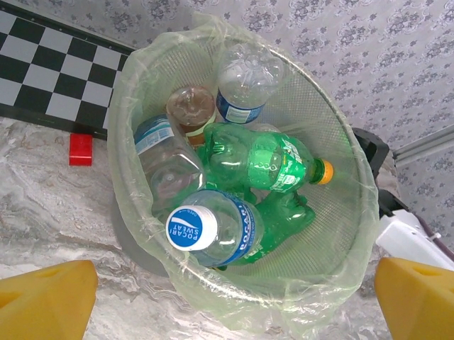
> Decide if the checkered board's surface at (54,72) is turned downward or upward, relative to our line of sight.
Up.
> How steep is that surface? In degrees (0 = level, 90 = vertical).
1 degree.
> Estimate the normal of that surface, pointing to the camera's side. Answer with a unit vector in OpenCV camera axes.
x=0.44, y=-0.35, z=-0.83
